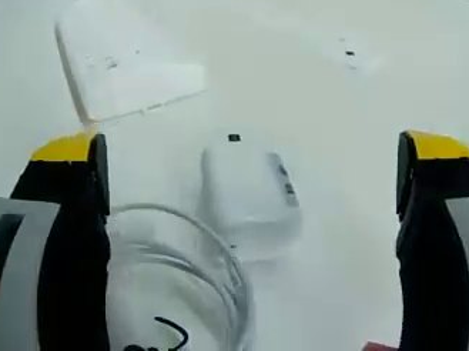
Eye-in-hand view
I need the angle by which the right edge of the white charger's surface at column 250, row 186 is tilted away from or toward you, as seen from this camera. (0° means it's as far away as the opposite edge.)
away by 6°
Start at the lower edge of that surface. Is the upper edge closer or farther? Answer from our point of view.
farther
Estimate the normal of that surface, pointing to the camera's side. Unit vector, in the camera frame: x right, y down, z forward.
x=0.05, y=-0.65, z=-0.76
